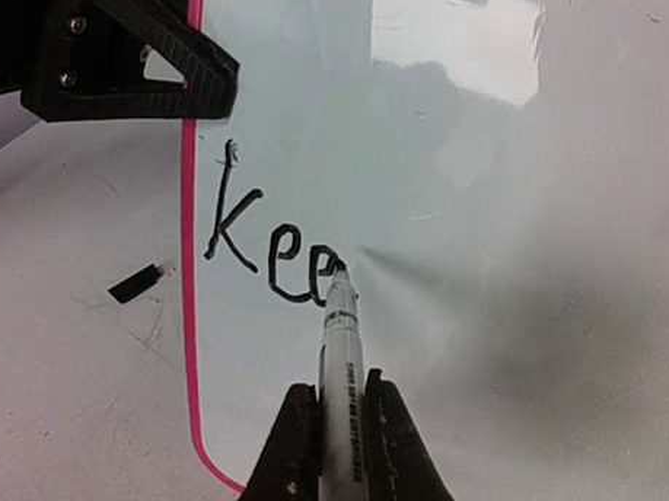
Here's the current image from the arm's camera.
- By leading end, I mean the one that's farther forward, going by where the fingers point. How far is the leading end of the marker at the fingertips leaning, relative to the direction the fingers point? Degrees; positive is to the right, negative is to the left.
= -1
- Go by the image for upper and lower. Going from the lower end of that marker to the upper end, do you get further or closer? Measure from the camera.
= Further.
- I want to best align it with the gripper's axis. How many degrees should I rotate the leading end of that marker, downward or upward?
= Turn it 11° up.
